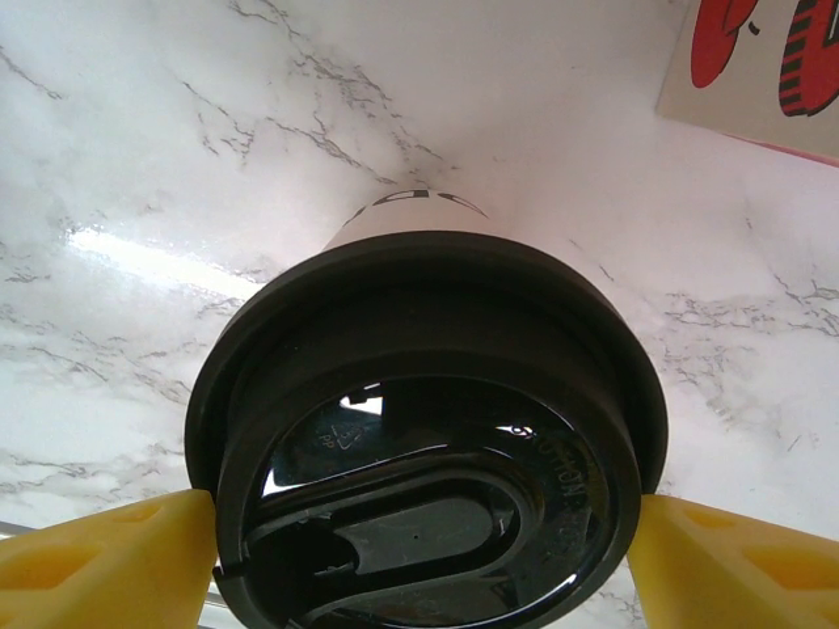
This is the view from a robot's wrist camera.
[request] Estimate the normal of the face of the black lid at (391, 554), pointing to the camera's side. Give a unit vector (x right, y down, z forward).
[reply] x=0.04, y=0.41, z=-0.91
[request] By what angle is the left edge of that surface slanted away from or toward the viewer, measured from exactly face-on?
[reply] 0 degrees.
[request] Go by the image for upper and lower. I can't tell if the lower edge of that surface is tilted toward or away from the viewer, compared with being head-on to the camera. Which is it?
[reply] Away.
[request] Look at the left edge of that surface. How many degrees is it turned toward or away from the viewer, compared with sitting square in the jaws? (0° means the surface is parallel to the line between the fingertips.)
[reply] Toward by 3 degrees.
